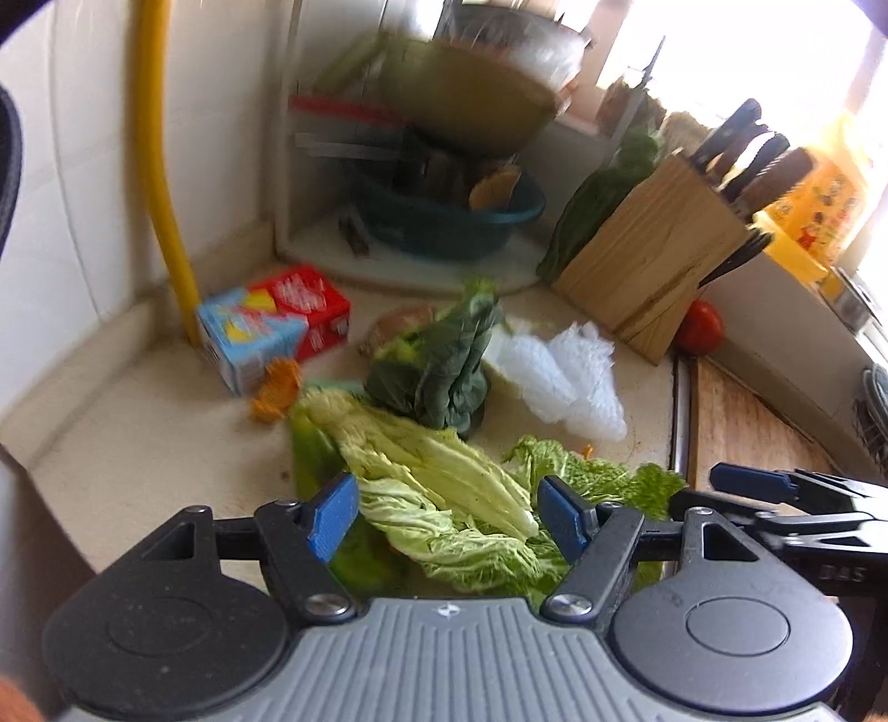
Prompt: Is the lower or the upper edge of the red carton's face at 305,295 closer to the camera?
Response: The lower edge

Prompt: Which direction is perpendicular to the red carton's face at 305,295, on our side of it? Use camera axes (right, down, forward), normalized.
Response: x=0.23, y=-0.66, z=-0.71

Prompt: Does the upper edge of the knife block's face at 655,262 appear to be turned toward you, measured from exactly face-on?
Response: Yes

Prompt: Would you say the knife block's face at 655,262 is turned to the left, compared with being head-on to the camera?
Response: Yes

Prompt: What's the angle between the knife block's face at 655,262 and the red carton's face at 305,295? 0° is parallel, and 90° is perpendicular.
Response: 89 degrees

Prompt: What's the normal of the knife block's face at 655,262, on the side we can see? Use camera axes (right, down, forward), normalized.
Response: x=-0.56, y=0.49, z=-0.66

